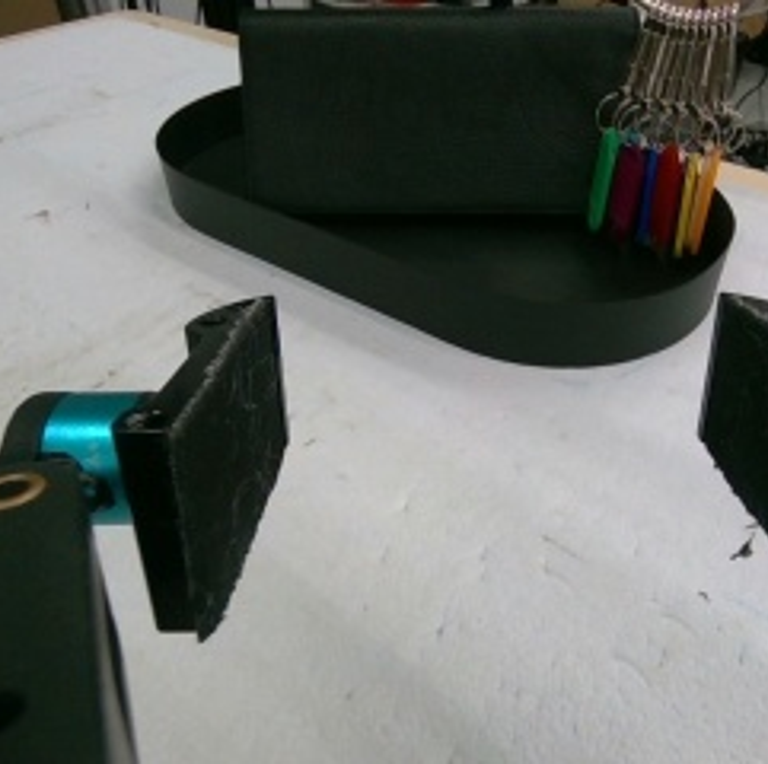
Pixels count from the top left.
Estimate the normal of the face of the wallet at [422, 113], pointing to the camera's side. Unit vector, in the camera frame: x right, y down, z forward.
x=-0.12, y=0.27, z=-0.96
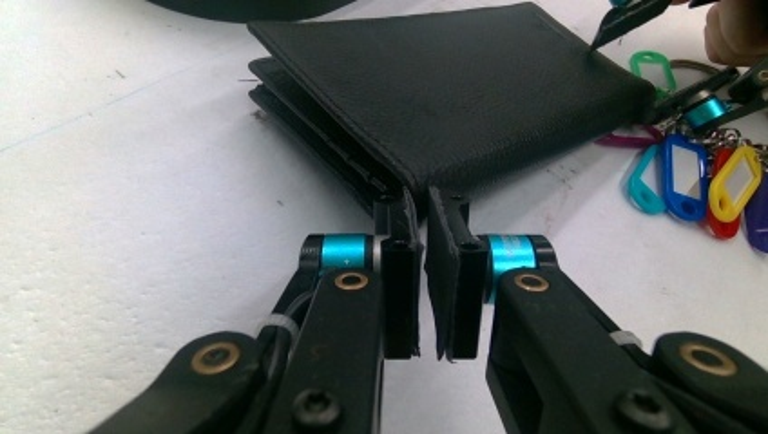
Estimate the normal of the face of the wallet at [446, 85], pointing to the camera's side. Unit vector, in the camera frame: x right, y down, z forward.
x=0.20, y=-0.60, z=-0.77
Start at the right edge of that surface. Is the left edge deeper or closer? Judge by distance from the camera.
Closer.
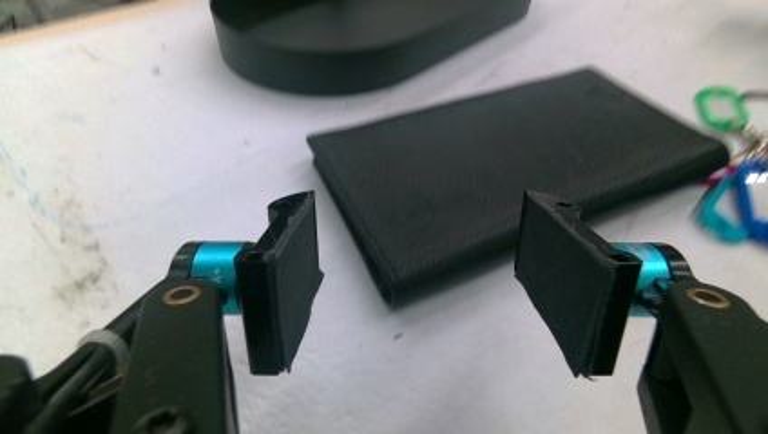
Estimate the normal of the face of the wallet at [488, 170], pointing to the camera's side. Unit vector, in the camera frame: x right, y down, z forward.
x=0.03, y=-0.65, z=-0.76
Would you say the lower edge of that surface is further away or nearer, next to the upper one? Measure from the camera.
Nearer.
